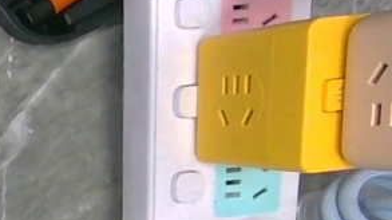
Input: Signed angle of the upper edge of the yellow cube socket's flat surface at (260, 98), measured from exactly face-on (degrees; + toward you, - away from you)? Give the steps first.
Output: Normal (right, down, forward): (-0.81, 0.06, -0.59)
Result: 4
